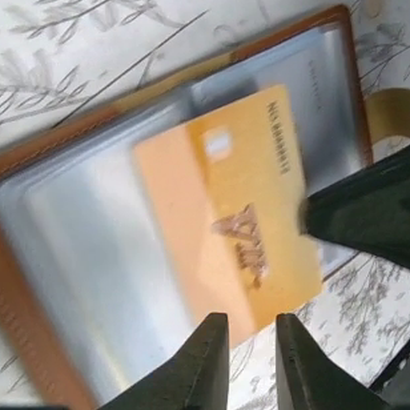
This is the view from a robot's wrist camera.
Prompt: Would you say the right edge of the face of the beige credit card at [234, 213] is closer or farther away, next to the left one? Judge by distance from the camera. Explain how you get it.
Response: Normal (right, down, forward): [0.44, 0.28, -0.85]
Result: farther away

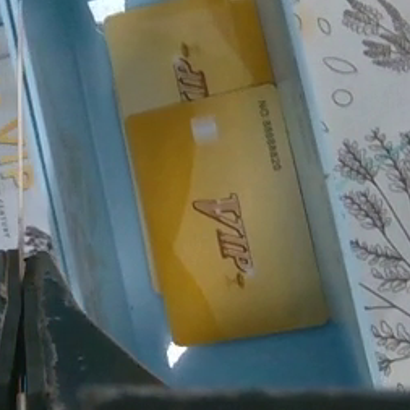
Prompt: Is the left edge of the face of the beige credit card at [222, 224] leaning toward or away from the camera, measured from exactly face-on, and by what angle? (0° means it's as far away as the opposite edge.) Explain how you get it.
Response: Normal (right, down, forward): [-0.03, 0.03, -1.00]
Result: 1° away

